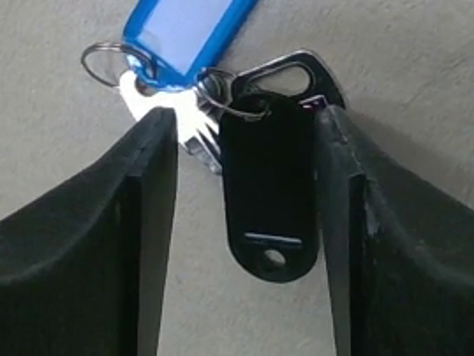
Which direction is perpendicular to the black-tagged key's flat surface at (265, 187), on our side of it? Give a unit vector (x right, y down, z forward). (-0.25, 0.39, -0.89)
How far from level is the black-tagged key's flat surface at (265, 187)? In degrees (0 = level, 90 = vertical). 5°.
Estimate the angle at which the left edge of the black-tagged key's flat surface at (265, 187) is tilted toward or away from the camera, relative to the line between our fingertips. Away by 13°.
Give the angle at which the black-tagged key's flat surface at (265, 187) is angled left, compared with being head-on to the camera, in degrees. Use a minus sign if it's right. 14
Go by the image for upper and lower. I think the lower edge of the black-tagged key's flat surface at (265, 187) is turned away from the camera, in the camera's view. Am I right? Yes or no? Yes.
